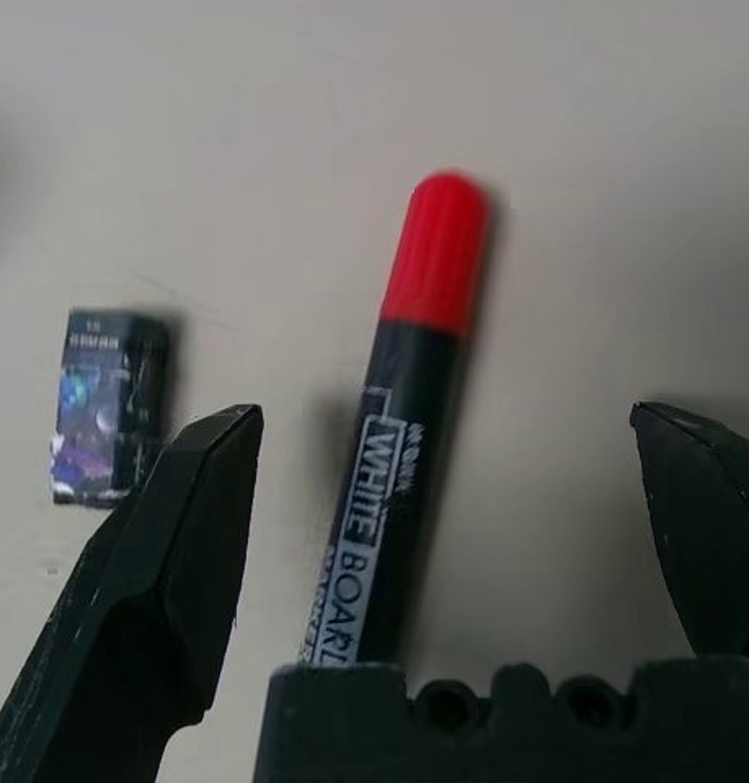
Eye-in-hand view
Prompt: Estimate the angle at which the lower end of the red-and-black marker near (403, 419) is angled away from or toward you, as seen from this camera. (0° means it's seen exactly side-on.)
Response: Toward by 3°

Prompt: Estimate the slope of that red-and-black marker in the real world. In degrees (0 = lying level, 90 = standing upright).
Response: 0°

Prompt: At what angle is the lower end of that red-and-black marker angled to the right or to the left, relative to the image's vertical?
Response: Left by 12°

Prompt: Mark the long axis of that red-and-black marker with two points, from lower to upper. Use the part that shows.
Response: (348, 672) and (456, 173)

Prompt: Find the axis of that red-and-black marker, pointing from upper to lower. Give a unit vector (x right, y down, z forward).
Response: (-0.22, 0.97, -0.08)

